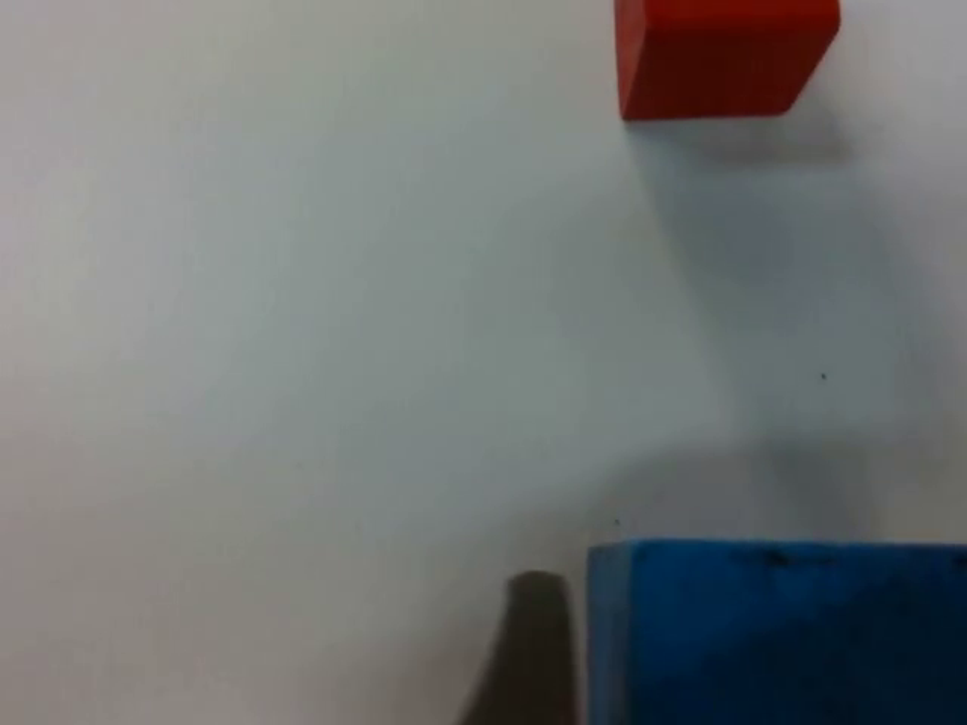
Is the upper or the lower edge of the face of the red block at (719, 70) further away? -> Lower.
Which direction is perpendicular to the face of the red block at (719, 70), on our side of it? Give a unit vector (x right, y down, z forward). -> (-0.01, 0.97, -0.26)
